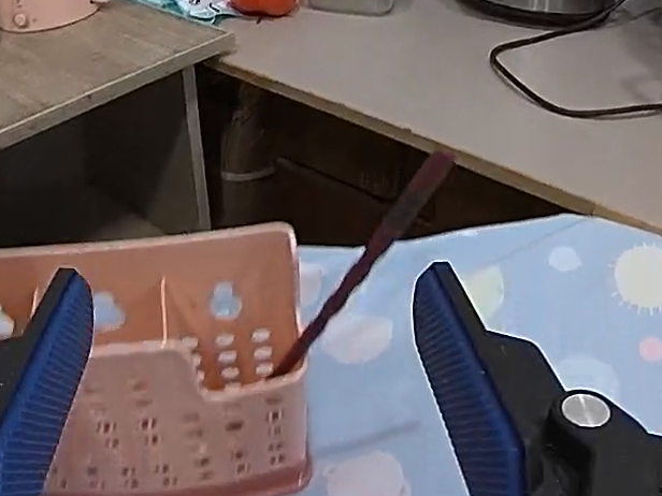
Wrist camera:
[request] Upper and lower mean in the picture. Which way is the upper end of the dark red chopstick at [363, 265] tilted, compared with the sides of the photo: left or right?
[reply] right
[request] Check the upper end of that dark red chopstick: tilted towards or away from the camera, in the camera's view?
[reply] towards the camera
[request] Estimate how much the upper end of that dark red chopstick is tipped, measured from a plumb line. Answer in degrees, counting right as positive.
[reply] 29
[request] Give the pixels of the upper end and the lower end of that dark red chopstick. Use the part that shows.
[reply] [448, 150] and [275, 377]
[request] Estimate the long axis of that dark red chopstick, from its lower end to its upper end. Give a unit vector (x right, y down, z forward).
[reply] (0.49, -0.70, -0.52)
